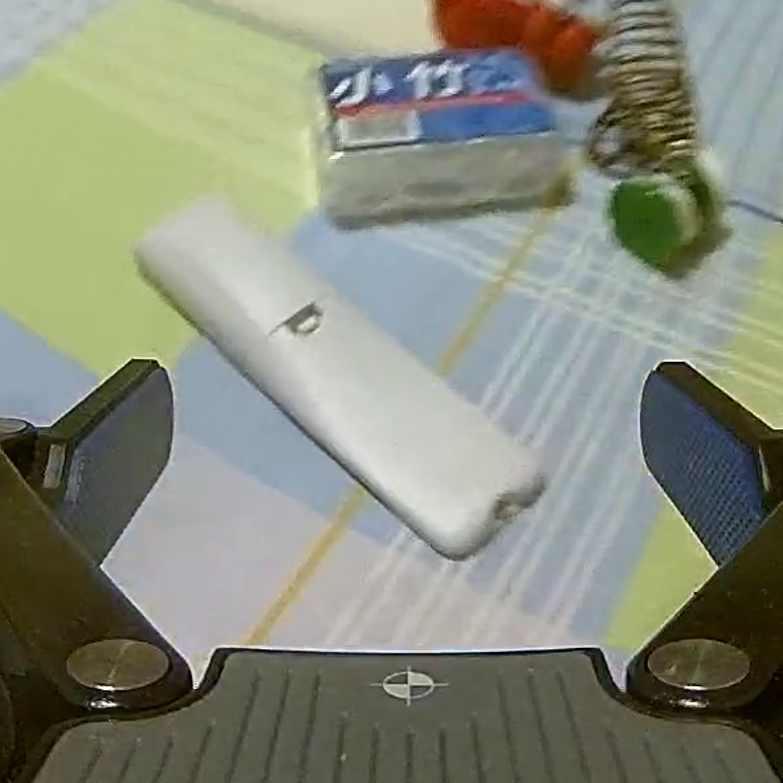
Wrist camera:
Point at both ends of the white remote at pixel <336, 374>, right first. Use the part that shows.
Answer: <514, 526> and <163, 215>
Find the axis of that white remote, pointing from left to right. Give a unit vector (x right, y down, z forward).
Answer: (0.72, 0.62, -0.31)
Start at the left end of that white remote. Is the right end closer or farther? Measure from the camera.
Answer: closer
